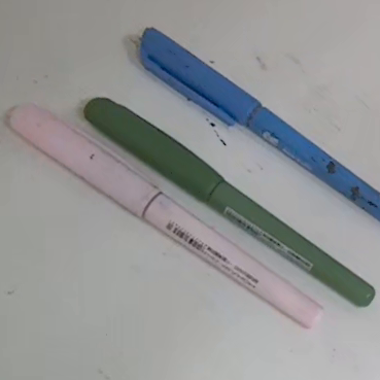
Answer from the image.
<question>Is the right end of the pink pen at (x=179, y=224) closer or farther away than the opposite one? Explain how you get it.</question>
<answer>Ends: right (x=318, y=320); left (x=12, y=108)
Axis, left to right (right, down, forward): [0.79, 0.57, -0.22]
Result: closer</answer>
